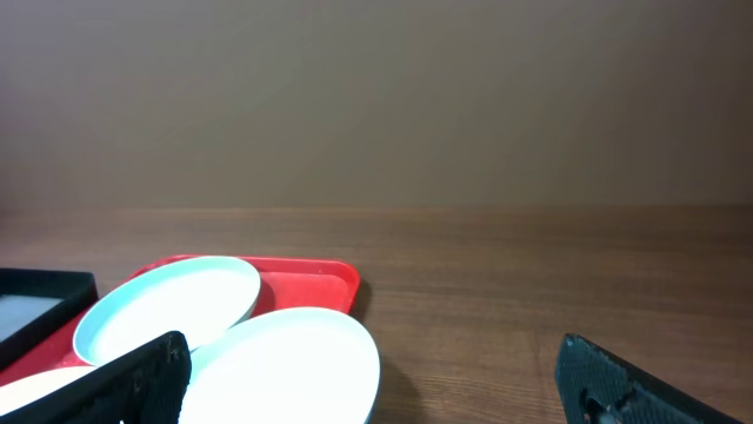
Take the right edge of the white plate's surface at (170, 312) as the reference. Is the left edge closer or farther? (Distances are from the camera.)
farther

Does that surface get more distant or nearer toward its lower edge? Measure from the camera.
nearer

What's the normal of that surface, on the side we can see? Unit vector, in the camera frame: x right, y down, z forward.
[-0.08, -0.90, -0.42]

